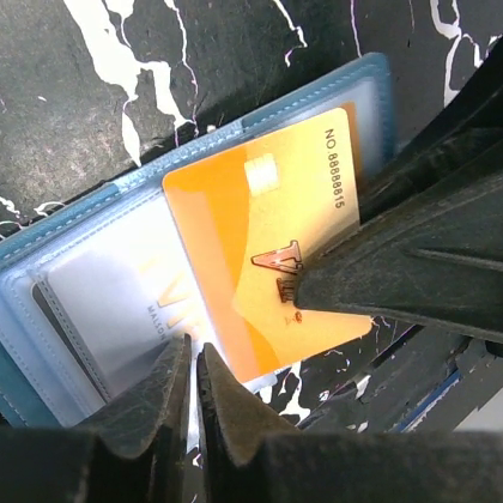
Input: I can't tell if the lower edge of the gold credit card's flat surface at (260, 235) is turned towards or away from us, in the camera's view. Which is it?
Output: away from us
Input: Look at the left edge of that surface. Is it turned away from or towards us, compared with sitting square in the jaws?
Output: towards us
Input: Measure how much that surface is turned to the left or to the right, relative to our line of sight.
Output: to the right by 23°
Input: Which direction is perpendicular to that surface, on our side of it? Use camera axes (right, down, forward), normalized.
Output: (0.34, 0.41, -0.85)
